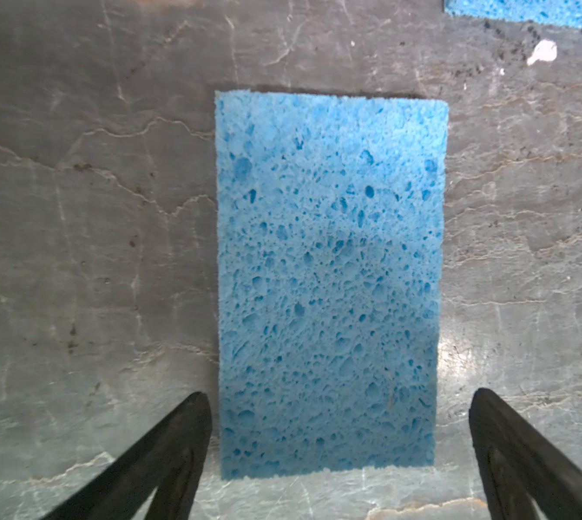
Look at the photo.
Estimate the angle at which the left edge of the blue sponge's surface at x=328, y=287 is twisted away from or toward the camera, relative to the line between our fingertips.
Toward the camera by 5 degrees.
